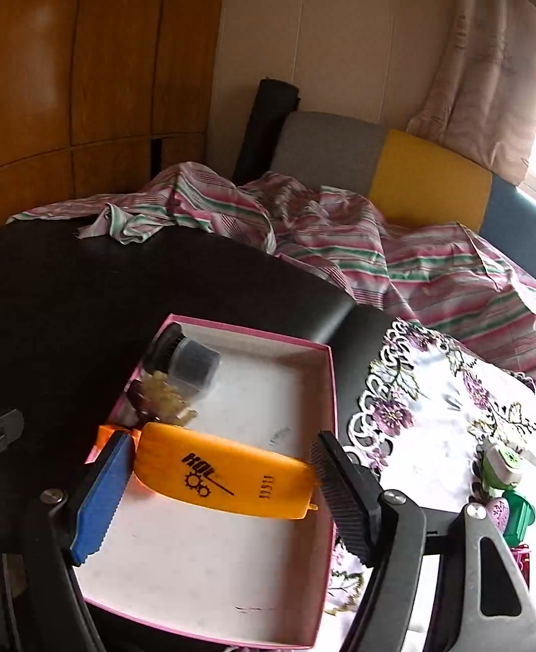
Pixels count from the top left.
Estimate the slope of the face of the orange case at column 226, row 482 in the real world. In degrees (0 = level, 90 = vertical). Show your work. Normal (right, down, forward): [0.13, -0.31, -0.94]
Up: [0.18, -0.77, -0.61]
Result: 33°
